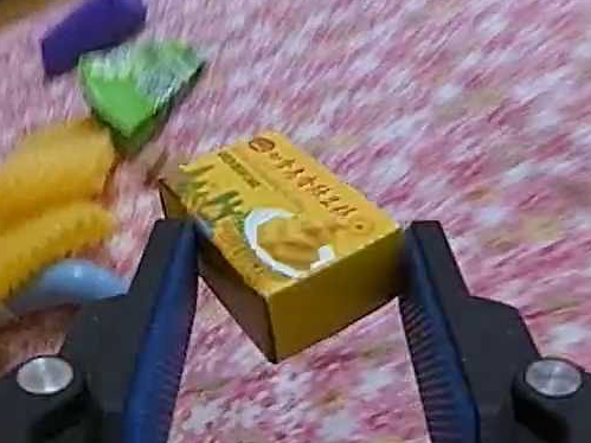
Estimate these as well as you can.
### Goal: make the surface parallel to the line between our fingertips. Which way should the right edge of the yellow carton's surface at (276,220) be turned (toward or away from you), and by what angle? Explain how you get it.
Normal (right, down, forward): [-0.10, -0.77, -0.63]
Line between the fingertips: [1.00, 0.00, 0.01]
Result: Turn it 6° away from me

